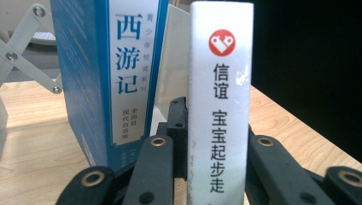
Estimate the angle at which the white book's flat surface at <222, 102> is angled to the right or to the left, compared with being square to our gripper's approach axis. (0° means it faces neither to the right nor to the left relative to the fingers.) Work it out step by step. Normal (right, down, forward): [-0.05, 0.17, -0.98]
Fingers: [0.01, -0.32, 0.95]
Result: 3 degrees left.
